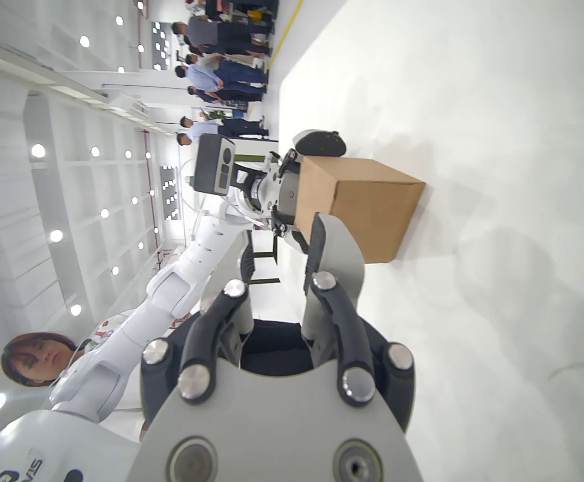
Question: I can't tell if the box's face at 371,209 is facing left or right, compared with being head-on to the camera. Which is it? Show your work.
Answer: Normal (right, down, forward): x=0.18, y=0.56, z=-0.81
Result: Right

